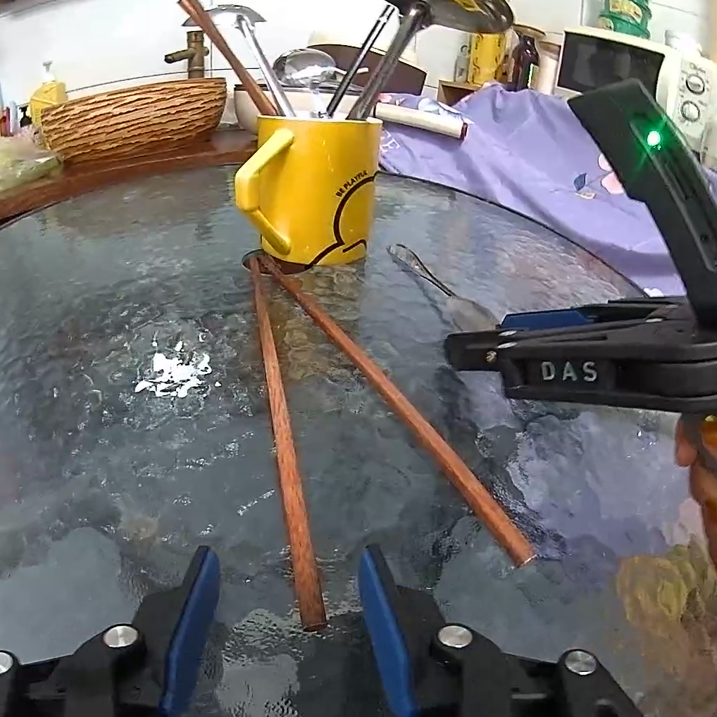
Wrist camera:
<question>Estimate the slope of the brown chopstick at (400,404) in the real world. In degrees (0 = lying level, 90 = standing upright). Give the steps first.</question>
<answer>Ends: lower (527,562); upper (260,256)
Axis, upper to lower (right, down, forward): [0.51, 0.56, -0.66]
Up: [0.13, -0.80, -0.59]
Result: 0°</answer>
